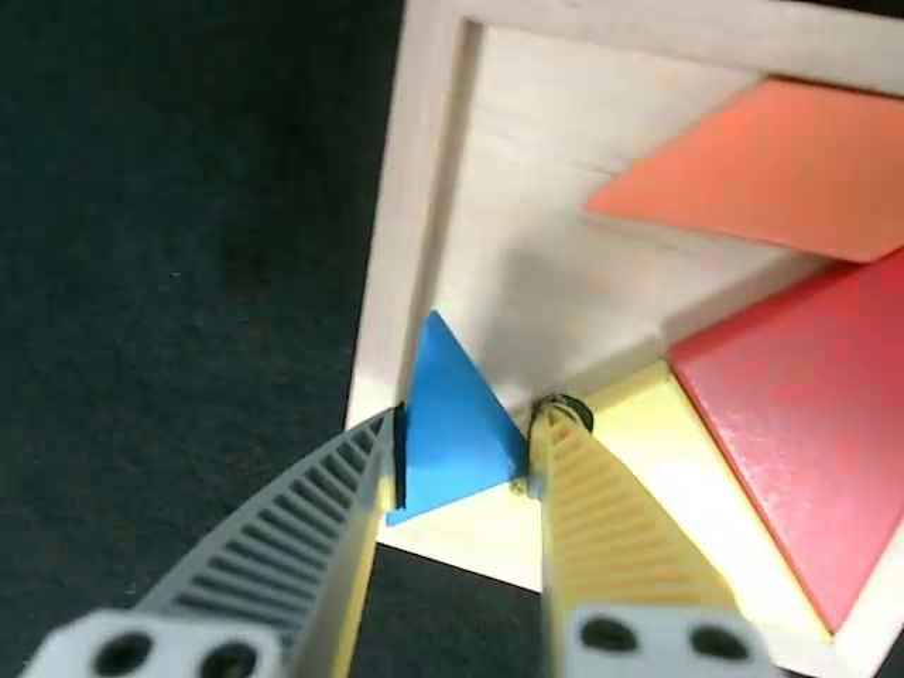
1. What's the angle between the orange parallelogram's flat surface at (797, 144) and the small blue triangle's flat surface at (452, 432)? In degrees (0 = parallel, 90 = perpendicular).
23°
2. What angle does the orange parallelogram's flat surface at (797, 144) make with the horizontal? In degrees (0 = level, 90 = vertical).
8°
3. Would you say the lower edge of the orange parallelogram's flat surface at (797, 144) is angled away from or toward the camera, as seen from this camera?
Away from the camera
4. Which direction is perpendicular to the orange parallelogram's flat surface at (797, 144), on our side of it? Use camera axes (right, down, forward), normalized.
x=-0.31, y=0.42, z=-0.85
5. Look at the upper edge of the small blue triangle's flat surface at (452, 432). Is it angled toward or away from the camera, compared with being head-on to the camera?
Toward the camera
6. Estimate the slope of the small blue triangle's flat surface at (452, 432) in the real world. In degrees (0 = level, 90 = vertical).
16°
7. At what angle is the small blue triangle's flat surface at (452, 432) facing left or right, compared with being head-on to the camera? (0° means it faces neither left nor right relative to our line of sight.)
Left by 4°
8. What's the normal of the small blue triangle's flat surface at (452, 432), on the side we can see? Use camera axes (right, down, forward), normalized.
x=-0.06, y=0.13, z=-0.99
